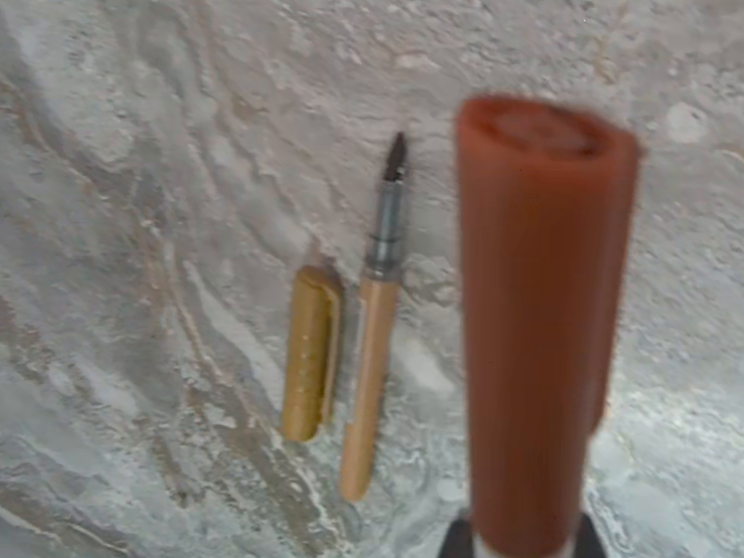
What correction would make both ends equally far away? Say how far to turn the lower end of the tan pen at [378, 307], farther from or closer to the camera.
turn it 28° closer to the camera
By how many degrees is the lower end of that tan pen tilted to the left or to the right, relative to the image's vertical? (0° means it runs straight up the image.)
7° left
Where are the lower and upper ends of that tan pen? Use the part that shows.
[355, 501] and [399, 133]
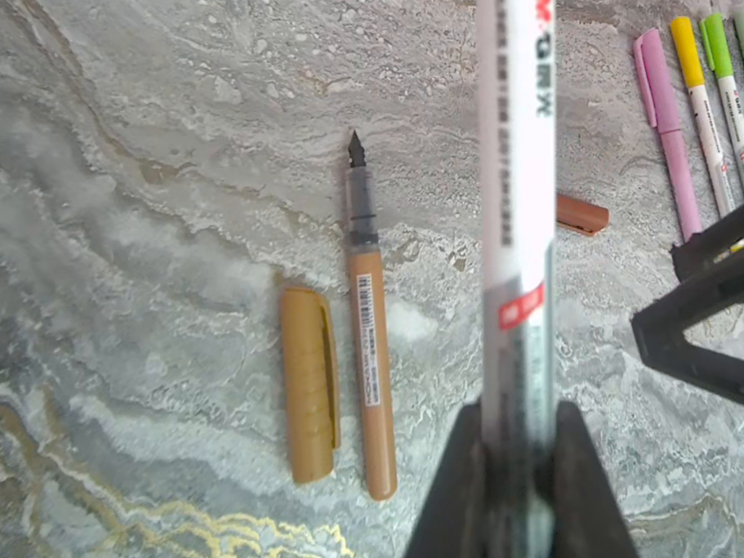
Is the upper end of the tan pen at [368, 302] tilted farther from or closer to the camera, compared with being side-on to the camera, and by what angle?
5° closer
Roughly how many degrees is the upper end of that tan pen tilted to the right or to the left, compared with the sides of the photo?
4° left
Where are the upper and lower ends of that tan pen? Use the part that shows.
[355, 133] and [383, 499]
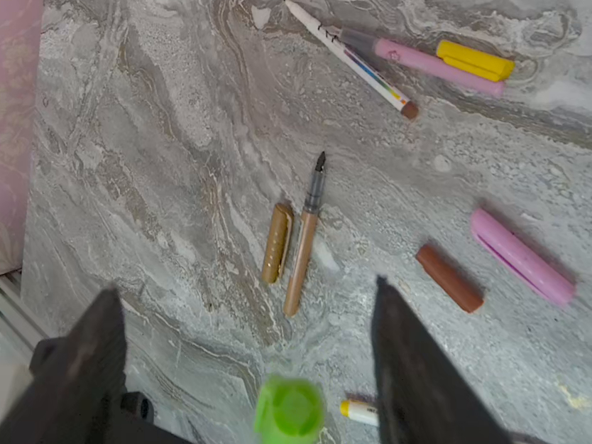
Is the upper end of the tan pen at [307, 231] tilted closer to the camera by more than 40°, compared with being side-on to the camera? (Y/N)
N
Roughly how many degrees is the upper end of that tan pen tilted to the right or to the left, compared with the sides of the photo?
11° right
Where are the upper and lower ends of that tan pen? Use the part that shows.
[323, 152] and [290, 317]
